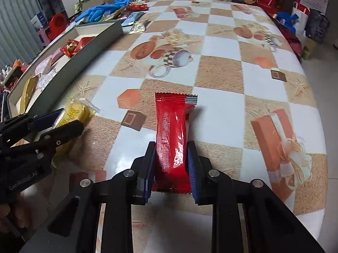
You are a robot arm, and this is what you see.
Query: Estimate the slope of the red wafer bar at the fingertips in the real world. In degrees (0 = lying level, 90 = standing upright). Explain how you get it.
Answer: Ends: lower (170, 192); upper (173, 93)
Axis, upper to lower (right, down, forward): x=-0.04, y=0.95, z=-0.32
Up: x=-0.12, y=-0.45, z=-0.89
Result: 7 degrees
